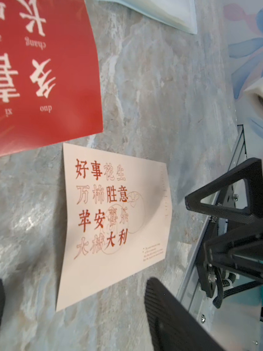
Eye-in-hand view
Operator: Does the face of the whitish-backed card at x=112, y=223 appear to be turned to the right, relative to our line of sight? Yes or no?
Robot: Yes
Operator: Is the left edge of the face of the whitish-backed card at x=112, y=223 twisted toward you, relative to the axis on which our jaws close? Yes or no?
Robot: Yes
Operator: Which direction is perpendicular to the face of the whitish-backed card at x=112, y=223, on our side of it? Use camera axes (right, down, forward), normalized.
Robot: x=0.85, y=0.01, z=-0.53
